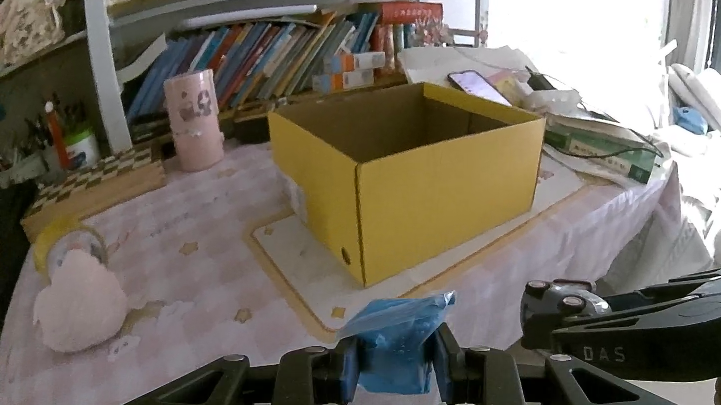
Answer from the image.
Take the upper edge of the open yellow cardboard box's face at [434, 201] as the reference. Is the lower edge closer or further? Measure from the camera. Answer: further
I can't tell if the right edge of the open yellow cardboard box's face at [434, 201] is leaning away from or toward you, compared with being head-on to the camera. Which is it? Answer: away from me
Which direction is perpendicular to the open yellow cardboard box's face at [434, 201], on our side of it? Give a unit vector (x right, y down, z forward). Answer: [0.51, 0.40, -0.77]
